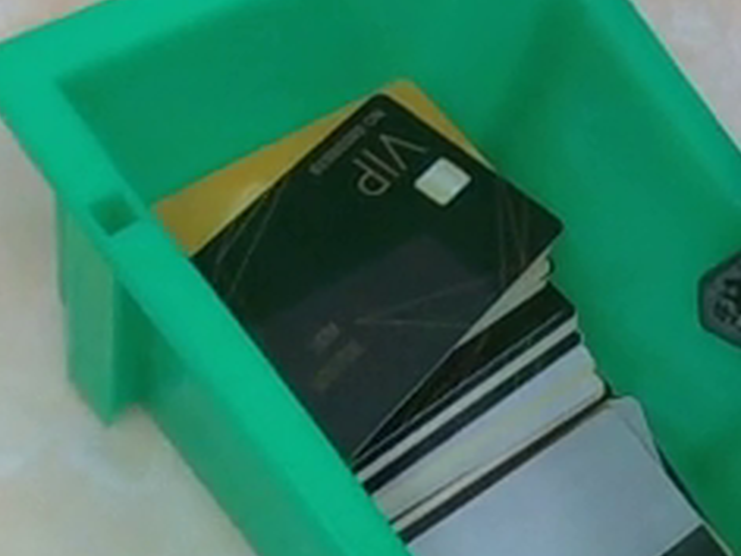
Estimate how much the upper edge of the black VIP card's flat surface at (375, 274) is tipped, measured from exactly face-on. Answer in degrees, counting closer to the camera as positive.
-28
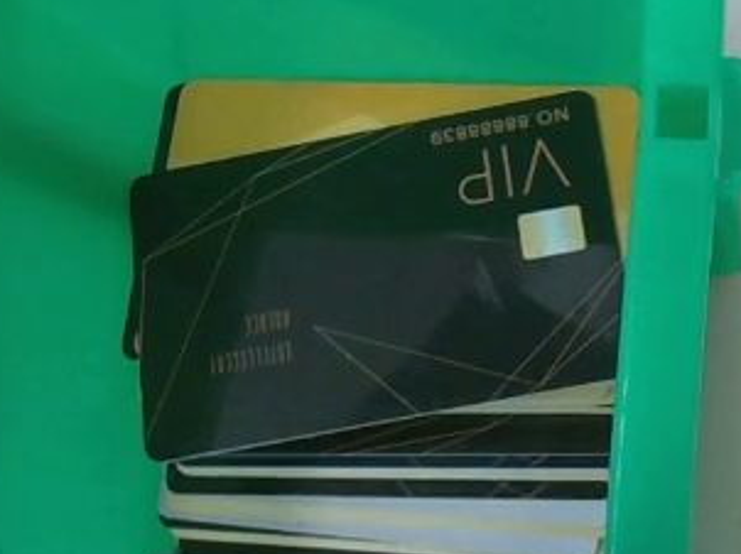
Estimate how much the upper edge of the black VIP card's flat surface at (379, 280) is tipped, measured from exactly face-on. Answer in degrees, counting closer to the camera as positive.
-12
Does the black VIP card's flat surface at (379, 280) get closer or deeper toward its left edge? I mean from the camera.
Deeper.
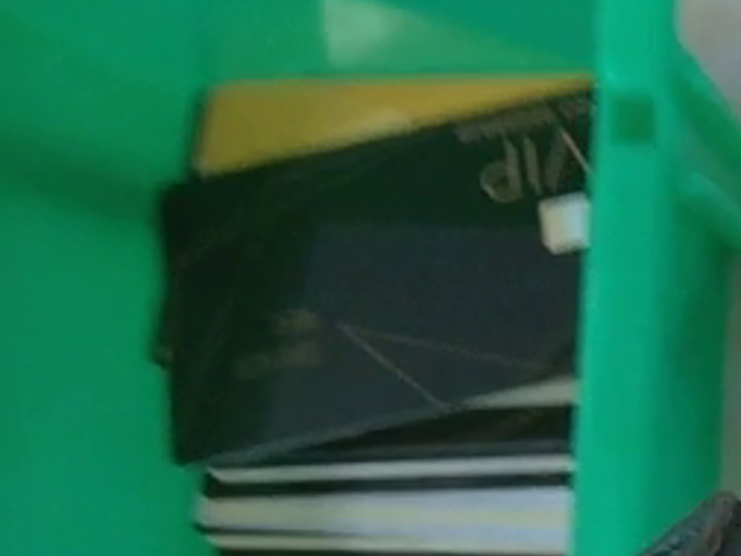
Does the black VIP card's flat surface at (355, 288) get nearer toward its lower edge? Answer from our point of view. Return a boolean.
True
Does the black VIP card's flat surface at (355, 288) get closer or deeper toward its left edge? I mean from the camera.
Deeper.
